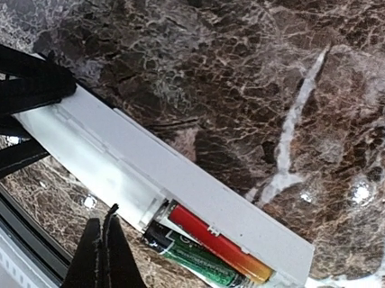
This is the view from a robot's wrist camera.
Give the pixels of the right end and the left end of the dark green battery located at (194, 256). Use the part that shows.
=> (243, 284) and (147, 227)
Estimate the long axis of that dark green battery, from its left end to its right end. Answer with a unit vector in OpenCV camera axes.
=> x=0.86, y=0.50, z=-0.06
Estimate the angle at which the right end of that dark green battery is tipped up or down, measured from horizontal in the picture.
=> down by 31 degrees
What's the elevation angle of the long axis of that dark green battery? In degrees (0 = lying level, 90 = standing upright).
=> 6 degrees
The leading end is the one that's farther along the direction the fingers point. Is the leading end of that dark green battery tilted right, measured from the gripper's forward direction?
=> no
